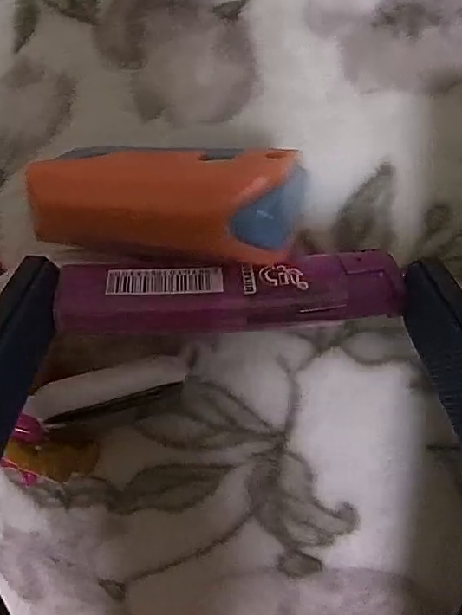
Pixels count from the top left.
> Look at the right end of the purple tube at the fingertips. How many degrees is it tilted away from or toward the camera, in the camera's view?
away by 4 deg
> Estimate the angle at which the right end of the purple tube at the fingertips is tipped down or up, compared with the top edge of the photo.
up by 2 deg
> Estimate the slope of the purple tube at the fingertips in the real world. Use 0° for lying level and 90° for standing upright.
20 deg
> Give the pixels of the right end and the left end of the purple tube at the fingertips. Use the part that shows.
<402, 284> and <54, 299>
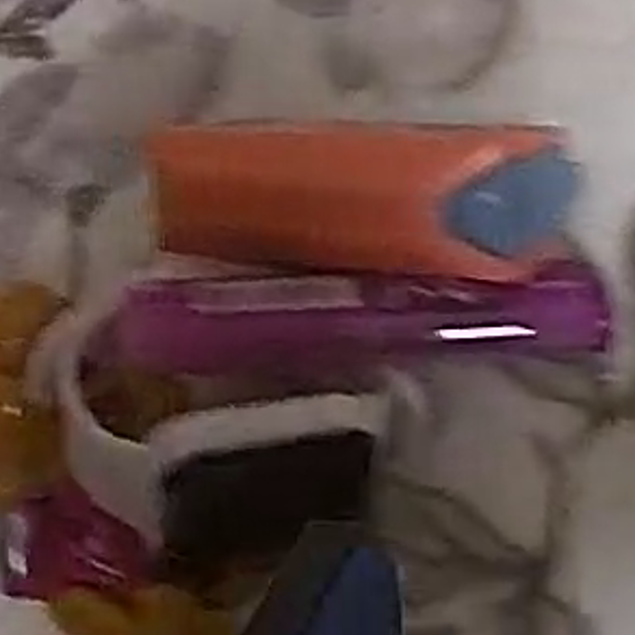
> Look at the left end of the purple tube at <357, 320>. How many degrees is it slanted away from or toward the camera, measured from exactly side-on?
0 deg
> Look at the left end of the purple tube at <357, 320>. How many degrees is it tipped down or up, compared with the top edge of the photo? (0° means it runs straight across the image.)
0 deg
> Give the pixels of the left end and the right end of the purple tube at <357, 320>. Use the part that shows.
<104, 320> and <612, 317>
